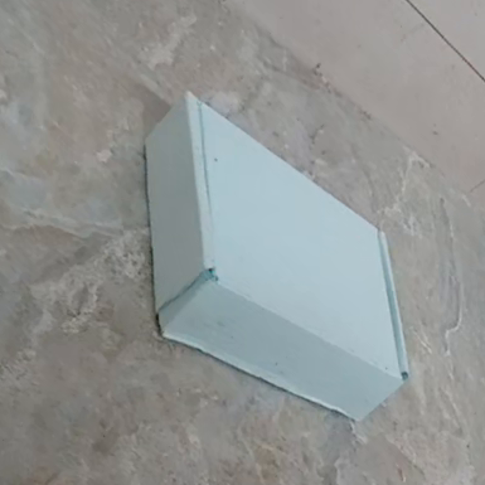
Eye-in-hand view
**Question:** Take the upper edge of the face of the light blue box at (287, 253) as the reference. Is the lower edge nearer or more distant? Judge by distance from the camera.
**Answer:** nearer

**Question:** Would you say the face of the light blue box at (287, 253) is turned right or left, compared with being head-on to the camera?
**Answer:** right

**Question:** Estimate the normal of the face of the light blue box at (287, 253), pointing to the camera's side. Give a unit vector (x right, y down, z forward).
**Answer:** x=0.67, y=-0.49, z=-0.56

